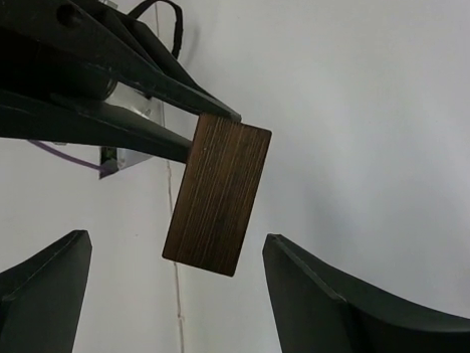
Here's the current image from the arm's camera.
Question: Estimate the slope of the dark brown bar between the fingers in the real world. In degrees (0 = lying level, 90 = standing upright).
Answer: 9 degrees

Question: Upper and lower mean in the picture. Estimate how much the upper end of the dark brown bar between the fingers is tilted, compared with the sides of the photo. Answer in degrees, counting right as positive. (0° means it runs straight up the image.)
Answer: 13

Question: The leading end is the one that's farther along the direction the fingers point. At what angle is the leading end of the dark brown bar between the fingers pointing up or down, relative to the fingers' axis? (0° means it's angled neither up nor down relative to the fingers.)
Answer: up by 41 degrees

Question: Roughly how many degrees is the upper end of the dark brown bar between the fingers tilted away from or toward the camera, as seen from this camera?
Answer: away from the camera by 1 degree

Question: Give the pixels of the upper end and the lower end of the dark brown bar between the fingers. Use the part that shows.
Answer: x=234, y=120 and x=199, y=268

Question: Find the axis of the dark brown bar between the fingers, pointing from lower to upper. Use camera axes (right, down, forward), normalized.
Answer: x=0.23, y=-0.97, z=0.07

